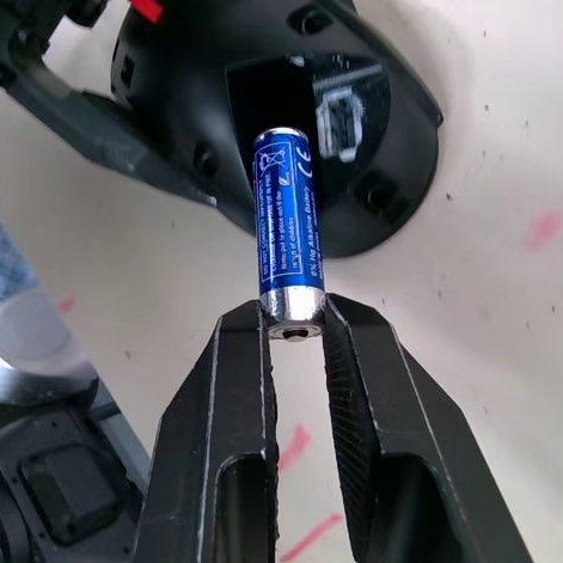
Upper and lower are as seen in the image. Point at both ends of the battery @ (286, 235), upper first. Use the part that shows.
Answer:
(277, 127) and (294, 340)
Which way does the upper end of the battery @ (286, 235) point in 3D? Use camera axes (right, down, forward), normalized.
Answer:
(-0.06, -0.91, 0.40)
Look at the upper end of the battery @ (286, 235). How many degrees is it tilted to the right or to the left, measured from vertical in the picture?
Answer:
4 degrees left
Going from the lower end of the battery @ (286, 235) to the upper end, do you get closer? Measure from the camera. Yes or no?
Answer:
No
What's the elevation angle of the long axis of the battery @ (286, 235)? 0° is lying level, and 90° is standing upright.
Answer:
16 degrees
